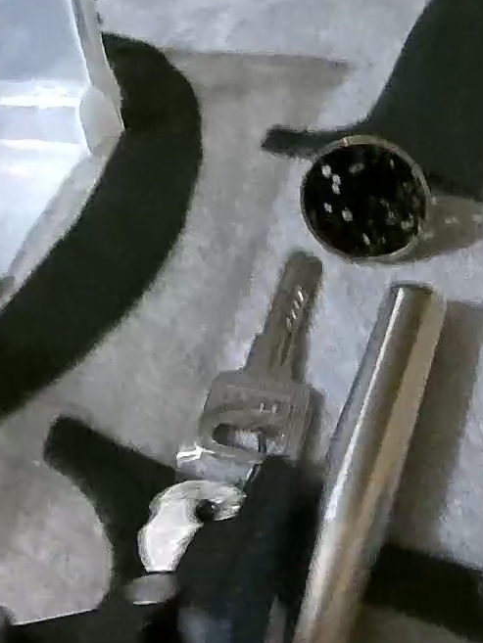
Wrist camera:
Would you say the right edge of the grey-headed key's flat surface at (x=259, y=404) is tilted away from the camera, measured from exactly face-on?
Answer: No
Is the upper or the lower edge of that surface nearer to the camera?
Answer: Lower
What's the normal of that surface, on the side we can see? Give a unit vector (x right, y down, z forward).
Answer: [-0.19, -0.65, -0.73]
